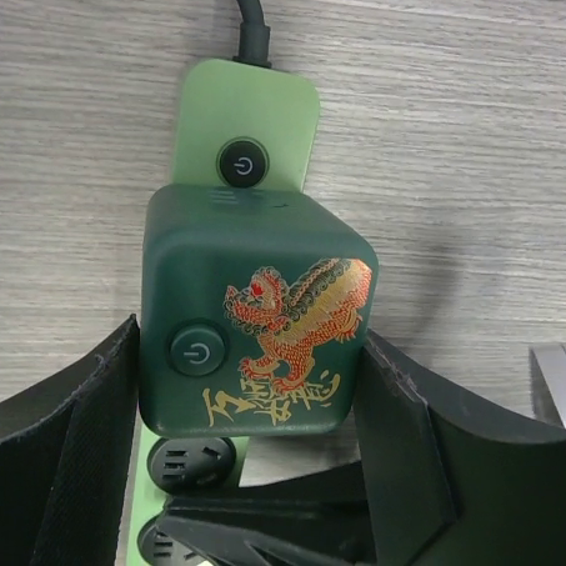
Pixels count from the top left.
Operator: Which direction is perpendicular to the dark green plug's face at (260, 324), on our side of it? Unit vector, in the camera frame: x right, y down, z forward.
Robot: (0.15, 0.31, -0.94)
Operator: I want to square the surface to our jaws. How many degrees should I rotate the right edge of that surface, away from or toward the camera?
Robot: Turn it 6 degrees toward the camera
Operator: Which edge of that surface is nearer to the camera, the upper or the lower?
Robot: Upper
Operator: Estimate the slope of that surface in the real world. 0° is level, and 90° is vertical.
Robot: 5 degrees
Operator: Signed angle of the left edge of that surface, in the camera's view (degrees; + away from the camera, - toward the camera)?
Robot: -7
